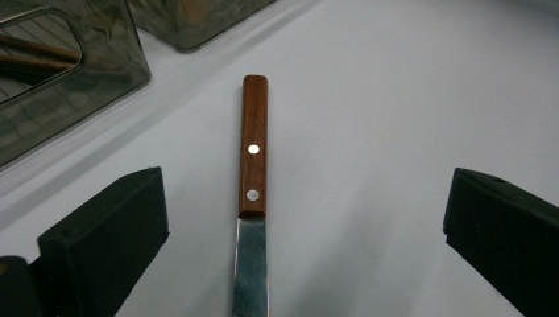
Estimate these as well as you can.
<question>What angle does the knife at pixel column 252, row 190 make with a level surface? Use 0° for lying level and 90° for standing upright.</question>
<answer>5 deg</answer>
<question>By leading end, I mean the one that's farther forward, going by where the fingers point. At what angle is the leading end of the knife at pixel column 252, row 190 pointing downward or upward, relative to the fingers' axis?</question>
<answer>Upward by 43 deg</answer>
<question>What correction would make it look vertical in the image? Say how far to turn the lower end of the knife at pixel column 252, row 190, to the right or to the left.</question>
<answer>Turn it to the right by 2 deg</answer>
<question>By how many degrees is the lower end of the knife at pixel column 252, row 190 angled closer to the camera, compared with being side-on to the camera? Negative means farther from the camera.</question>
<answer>28</answer>
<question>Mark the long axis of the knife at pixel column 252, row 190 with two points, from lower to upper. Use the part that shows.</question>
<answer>column 249, row 316 and column 255, row 75</answer>
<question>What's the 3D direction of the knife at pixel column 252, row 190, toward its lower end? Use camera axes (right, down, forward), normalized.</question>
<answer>(0.02, 0.87, -0.50)</answer>
